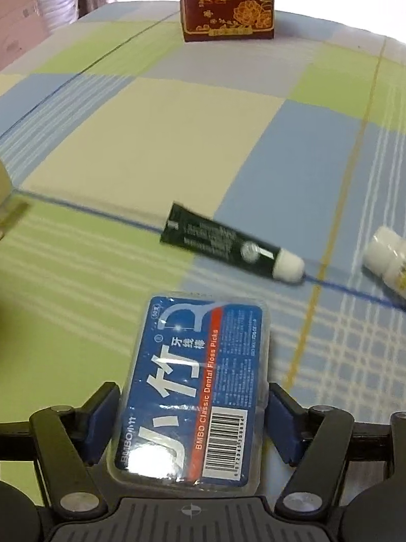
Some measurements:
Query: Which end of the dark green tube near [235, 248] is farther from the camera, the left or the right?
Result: Left
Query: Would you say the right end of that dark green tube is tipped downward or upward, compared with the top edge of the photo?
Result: Down
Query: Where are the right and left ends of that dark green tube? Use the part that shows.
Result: [305, 275] and [165, 221]
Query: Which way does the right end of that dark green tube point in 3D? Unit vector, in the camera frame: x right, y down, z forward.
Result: (0.87, 0.36, -0.33)
